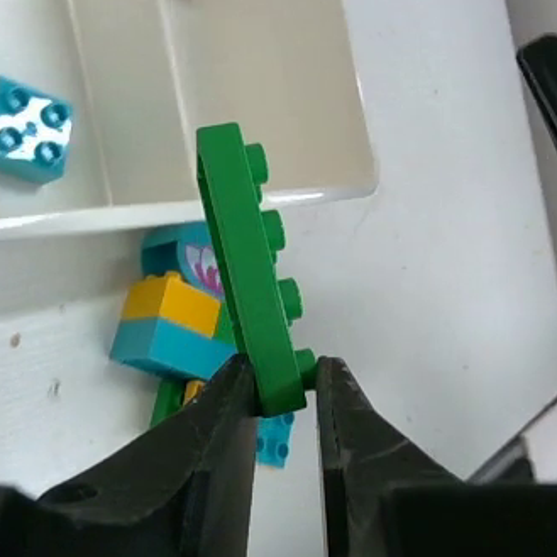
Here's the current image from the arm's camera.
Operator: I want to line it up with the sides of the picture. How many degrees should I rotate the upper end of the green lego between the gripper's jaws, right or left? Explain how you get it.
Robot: Ends: upper (218,125); lower (287,412)
Result: turn it right by 14°
